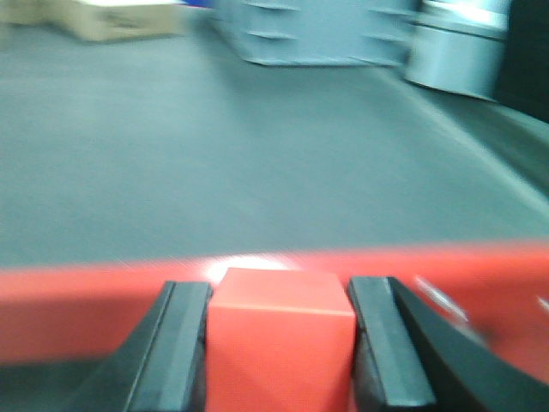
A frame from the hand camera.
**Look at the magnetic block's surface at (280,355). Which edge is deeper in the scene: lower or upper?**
the lower edge

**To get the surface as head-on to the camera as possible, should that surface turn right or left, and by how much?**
turn it 1° right

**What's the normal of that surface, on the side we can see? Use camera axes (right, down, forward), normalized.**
(-0.04, 0.17, -0.98)

